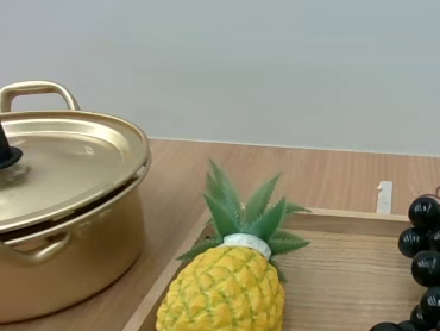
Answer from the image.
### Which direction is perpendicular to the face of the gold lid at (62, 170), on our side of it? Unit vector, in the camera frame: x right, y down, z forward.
x=-0.04, y=-0.89, z=-0.45

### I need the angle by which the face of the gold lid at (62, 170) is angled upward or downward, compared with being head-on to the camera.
64 degrees up.

